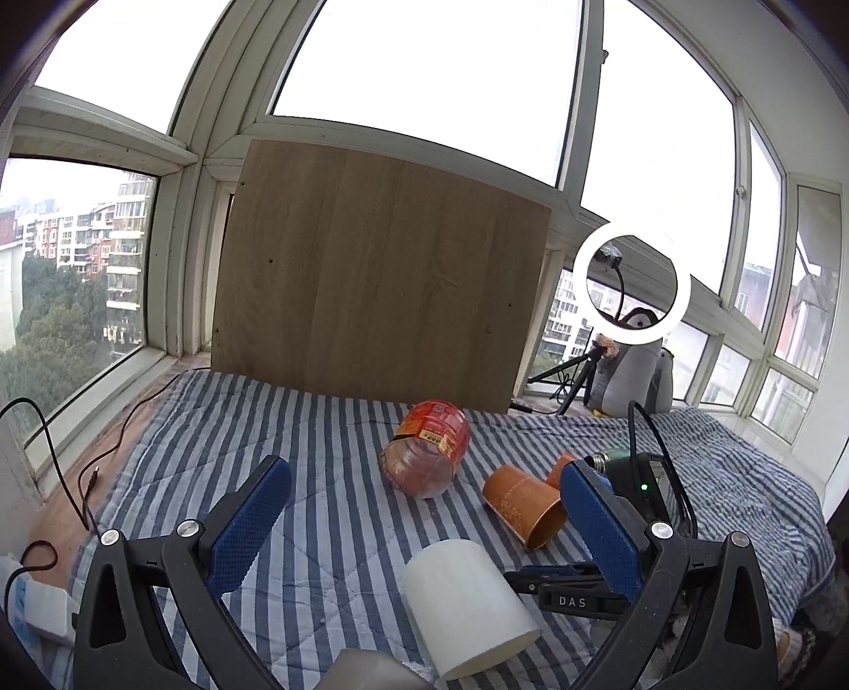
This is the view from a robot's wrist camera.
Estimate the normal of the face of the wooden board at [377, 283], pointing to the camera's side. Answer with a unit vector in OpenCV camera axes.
(0.24, 0.20, -0.95)

